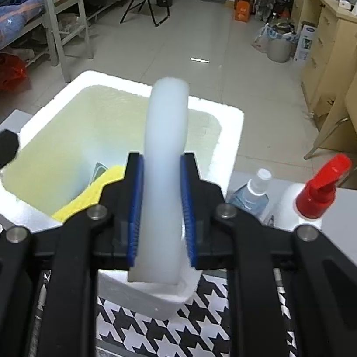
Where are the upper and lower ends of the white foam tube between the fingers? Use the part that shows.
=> [168, 77] and [157, 283]
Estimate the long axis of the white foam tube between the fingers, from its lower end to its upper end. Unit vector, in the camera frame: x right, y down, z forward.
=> (0.03, -0.97, 0.25)
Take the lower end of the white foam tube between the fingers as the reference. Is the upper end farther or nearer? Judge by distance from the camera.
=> Farther
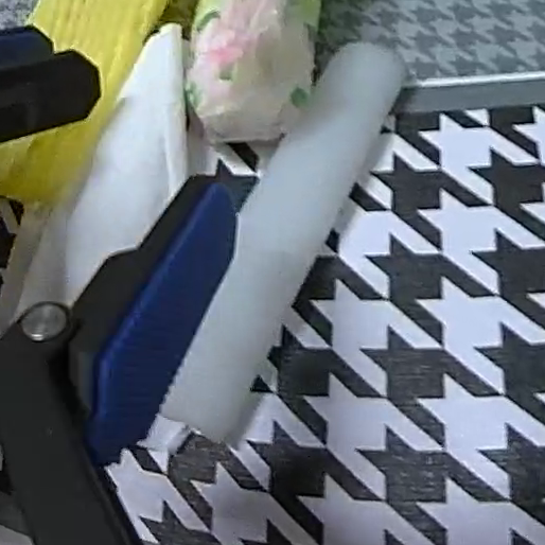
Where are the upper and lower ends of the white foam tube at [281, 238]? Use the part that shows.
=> [377, 43] and [191, 431]
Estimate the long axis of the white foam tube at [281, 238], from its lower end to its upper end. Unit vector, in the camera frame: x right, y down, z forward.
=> (0.43, -0.89, 0.17)
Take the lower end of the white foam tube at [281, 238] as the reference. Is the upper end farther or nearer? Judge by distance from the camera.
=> Farther
